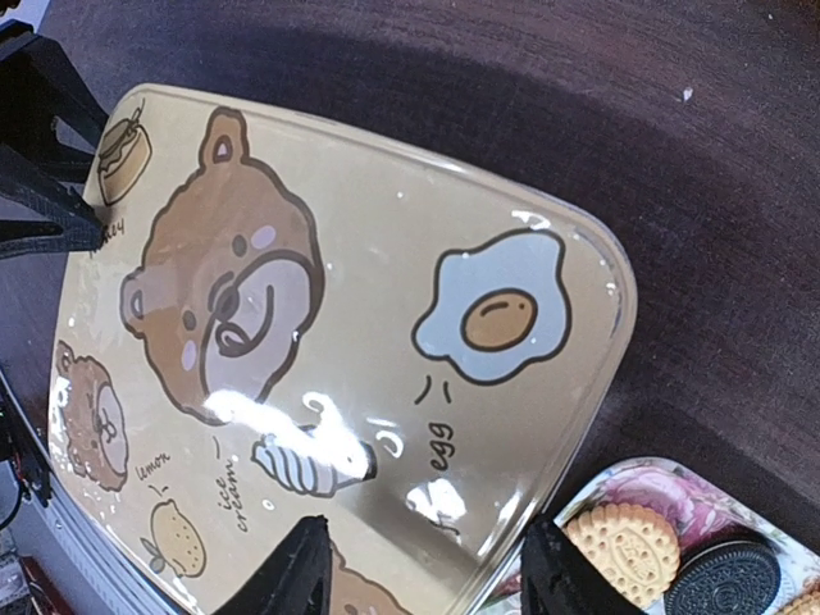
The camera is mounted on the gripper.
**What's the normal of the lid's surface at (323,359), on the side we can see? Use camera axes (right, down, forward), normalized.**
(-0.33, 0.07, -0.94)

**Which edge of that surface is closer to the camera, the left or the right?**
Right

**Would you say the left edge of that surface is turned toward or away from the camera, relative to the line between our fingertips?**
Away

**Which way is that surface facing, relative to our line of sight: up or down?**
Down

